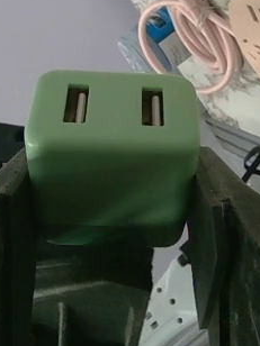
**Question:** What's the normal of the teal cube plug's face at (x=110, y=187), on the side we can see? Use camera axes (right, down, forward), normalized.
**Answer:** (0.00, 0.75, -0.66)

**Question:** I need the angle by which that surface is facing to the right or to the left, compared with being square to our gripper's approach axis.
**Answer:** 0°

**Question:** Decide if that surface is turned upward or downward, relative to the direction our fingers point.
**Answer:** upward

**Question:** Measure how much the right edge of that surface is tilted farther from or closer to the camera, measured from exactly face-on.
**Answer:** closer to the camera by 2°

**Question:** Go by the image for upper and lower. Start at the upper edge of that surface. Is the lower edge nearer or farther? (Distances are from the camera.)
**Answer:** farther

